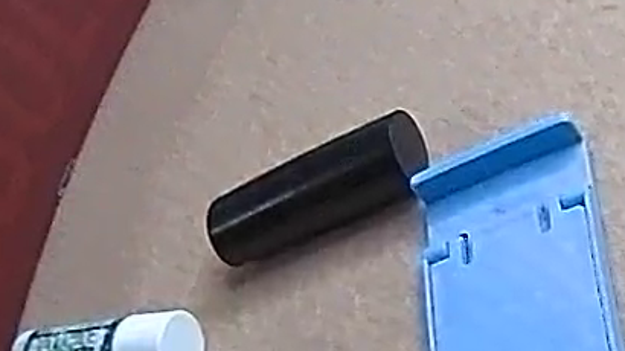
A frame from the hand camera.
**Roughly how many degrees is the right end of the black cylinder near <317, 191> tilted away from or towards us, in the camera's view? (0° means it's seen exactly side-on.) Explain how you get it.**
Ends: right <425, 141>; left <211, 246>
Axis, left to right (right, down, forward): x=0.78, y=-0.34, z=-0.52
Result: 32° towards.

